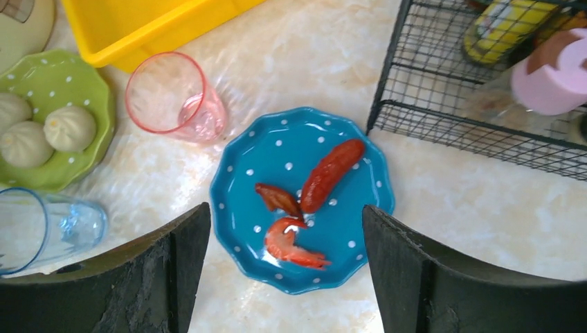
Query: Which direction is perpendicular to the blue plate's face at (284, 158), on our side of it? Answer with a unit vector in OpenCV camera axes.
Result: (-0.14, -0.16, -0.98)
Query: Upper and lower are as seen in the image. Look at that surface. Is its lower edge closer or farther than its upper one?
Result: closer
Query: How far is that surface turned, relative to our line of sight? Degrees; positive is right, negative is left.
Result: -10
